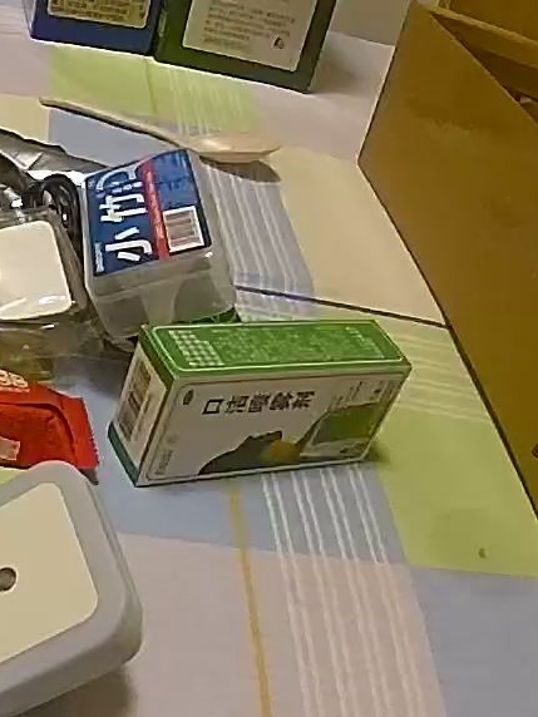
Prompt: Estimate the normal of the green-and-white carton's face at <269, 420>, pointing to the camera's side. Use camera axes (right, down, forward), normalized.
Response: x=0.47, y=0.63, z=-0.62

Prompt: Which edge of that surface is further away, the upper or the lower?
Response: The lower edge.

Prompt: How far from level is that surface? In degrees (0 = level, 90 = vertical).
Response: 87°.

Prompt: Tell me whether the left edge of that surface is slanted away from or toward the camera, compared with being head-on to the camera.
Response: Toward the camera.

